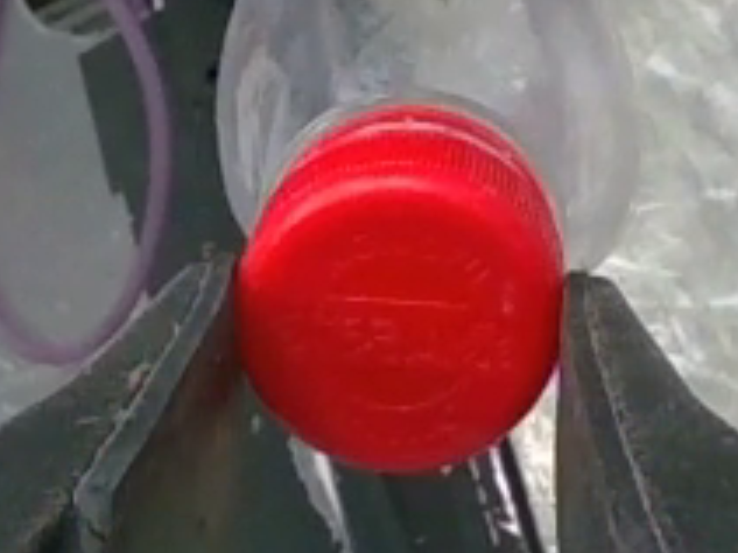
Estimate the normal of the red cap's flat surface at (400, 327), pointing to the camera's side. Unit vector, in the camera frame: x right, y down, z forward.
x=-0.05, y=0.45, z=-0.89

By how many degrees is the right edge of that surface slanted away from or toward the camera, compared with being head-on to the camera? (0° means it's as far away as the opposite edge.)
toward the camera by 2°

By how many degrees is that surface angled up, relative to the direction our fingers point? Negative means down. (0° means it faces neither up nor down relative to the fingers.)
29

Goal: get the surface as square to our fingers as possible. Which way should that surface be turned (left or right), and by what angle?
turn it left by 1°

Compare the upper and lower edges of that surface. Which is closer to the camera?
the upper edge

